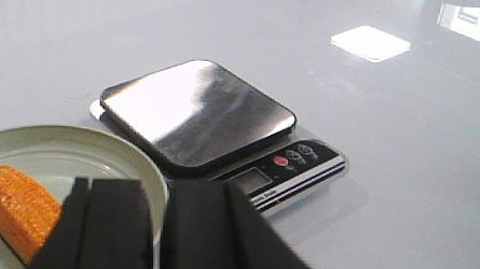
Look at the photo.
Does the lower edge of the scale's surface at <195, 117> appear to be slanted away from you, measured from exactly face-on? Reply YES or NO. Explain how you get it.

Normal (right, down, forward): (0.11, -0.82, -0.57)
Result: NO

